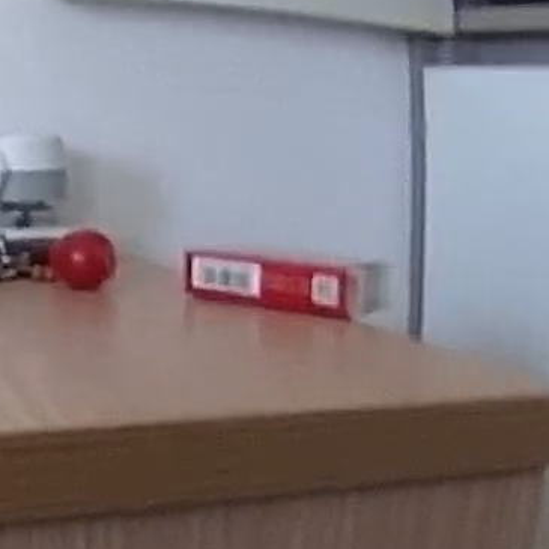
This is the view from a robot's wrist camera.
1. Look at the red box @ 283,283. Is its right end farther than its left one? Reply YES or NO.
NO
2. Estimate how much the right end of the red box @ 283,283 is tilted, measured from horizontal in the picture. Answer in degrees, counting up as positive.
-7
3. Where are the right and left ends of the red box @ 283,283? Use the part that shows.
382,297 and 183,271
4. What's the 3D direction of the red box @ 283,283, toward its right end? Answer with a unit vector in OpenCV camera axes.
(0.91, 0.09, -0.40)
